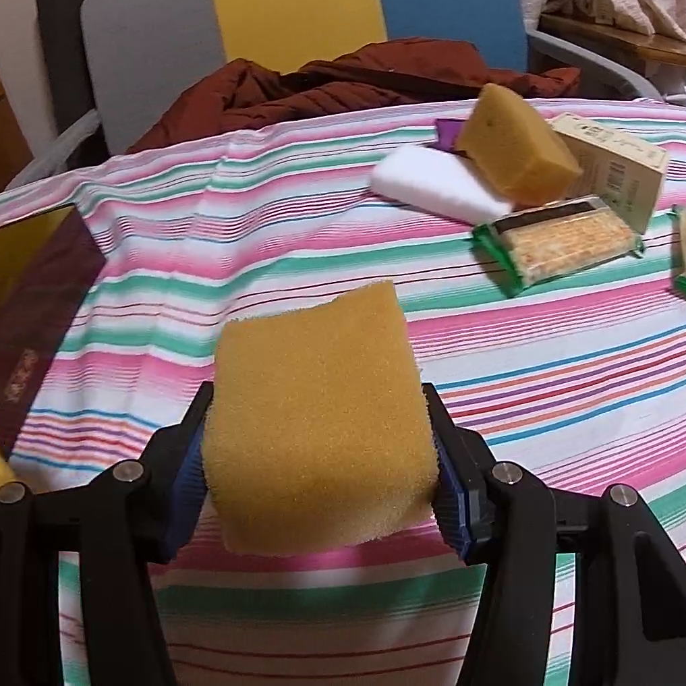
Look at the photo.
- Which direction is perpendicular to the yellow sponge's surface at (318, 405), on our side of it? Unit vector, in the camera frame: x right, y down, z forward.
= (-0.09, -0.66, -0.74)
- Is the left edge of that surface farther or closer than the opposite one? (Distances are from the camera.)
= Farther
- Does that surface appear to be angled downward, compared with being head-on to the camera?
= No
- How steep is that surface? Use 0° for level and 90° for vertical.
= 2°
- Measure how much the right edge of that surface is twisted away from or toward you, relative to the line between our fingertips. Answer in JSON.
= {"direction": "toward", "degrees": 8}
